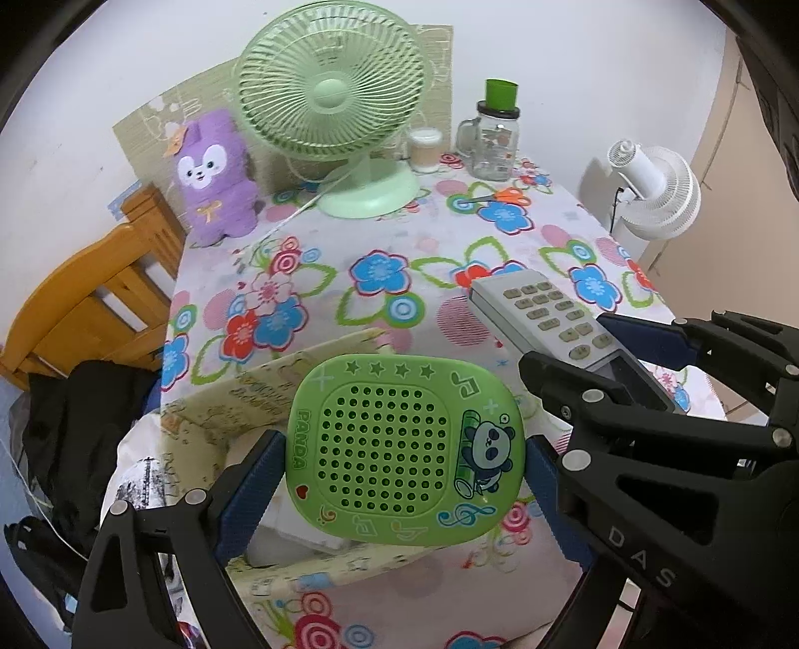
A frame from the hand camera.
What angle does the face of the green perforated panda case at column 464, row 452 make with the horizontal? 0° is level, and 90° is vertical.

10 degrees.

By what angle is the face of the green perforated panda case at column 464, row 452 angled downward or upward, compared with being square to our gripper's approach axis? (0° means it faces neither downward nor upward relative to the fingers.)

Up by 34 degrees.

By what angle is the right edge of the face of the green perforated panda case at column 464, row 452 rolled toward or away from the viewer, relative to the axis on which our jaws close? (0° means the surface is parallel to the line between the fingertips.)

Toward by 2 degrees.

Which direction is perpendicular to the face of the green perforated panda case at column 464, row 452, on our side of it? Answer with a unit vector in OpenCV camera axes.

(-0.03, -0.39, -0.92)

